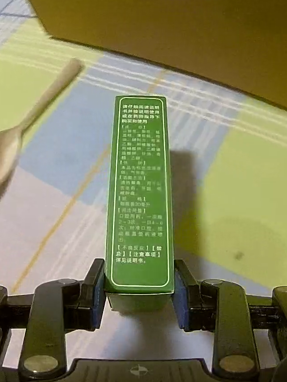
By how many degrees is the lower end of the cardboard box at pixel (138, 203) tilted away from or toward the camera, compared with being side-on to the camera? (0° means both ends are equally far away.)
29 degrees toward
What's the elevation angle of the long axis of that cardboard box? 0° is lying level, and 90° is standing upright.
1 degree
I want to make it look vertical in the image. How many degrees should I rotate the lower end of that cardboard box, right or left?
0 degrees
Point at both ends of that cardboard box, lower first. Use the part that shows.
(137, 311) and (139, 95)
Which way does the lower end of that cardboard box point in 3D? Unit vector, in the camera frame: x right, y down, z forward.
(0.00, 0.89, -0.47)
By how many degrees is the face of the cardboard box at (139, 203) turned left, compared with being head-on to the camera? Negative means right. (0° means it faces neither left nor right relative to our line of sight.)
1
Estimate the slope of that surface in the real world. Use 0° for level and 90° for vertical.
11 degrees
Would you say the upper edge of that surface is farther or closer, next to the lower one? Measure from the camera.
farther
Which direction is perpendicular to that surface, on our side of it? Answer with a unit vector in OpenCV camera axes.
(-0.01, -0.47, -0.88)
